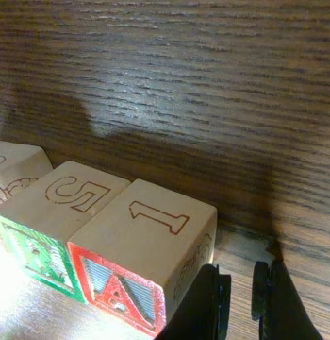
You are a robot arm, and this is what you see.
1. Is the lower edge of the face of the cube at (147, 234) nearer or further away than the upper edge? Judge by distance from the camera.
nearer
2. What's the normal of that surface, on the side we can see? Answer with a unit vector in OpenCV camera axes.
(-0.02, -0.78, -0.62)
